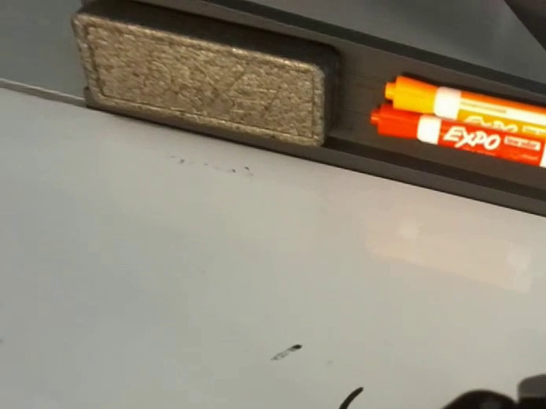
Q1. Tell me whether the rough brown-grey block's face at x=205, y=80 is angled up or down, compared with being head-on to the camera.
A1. Down

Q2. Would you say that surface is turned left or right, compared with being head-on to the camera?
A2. Left

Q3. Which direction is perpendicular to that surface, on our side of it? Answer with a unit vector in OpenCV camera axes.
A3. [-0.32, 0.56, -0.77]

